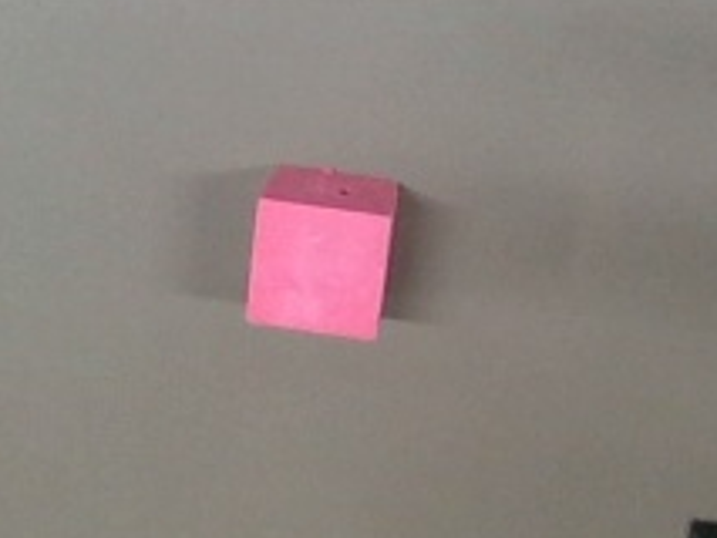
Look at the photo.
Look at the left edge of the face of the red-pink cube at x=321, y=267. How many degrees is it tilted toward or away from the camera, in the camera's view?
6 deg away
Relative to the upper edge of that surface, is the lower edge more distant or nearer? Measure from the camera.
more distant
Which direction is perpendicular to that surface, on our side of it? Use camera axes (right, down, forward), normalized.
[-0.08, 0.32, -0.94]
